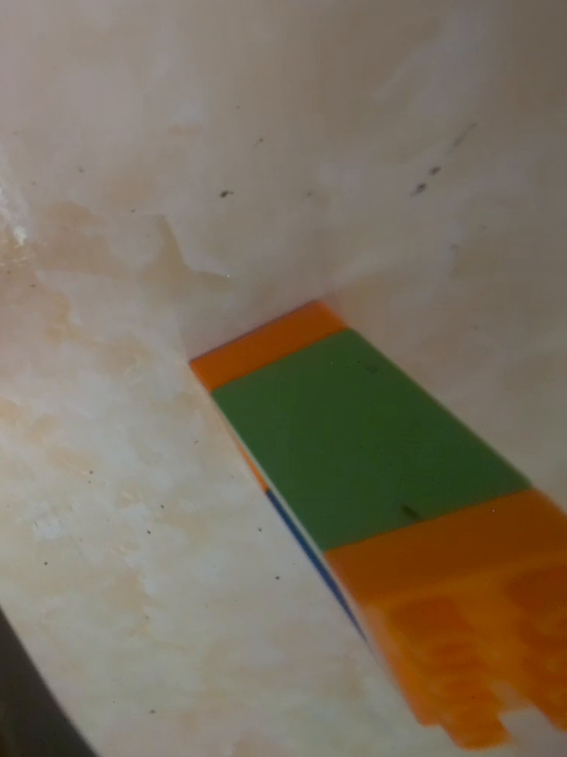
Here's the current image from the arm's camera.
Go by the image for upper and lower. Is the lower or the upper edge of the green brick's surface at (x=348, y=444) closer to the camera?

lower

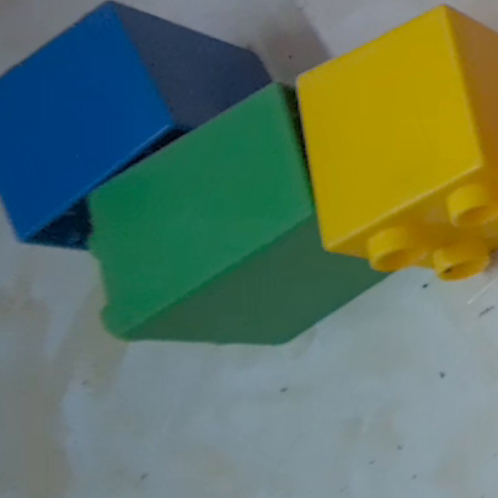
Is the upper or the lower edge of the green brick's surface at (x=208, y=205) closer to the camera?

lower

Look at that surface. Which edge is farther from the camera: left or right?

left

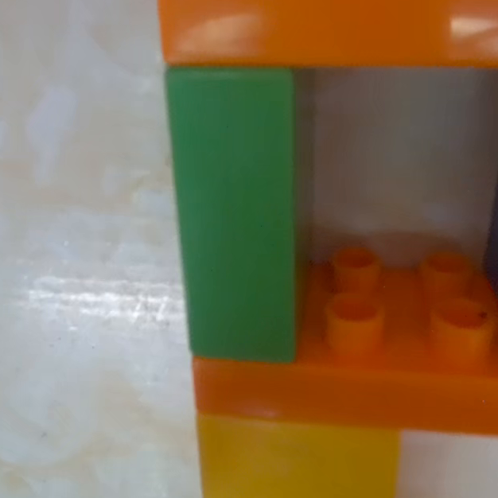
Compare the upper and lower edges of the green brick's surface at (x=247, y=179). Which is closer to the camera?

upper

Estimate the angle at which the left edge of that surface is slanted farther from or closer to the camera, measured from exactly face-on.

farther by 5°

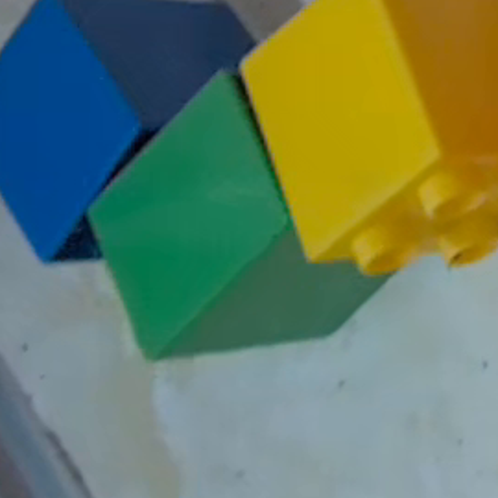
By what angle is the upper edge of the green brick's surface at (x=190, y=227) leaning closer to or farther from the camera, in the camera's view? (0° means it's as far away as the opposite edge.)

closer by 2°

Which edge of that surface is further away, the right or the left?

left

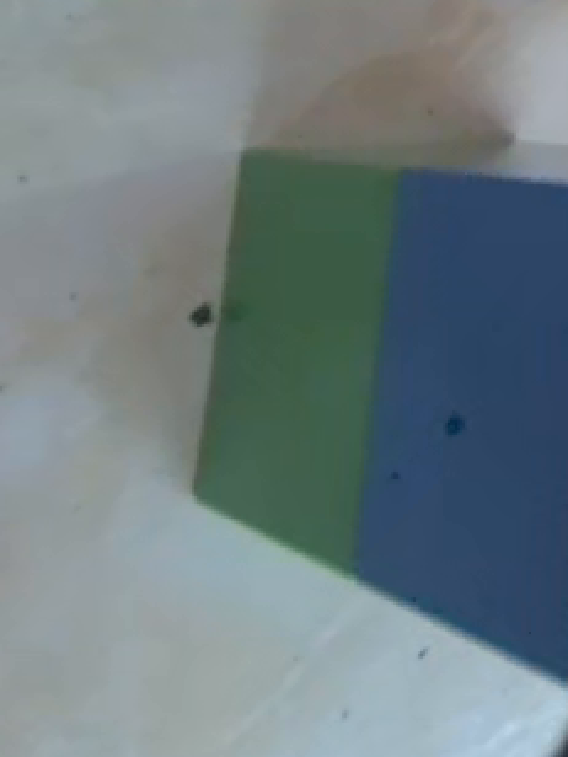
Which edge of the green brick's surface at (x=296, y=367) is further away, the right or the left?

left

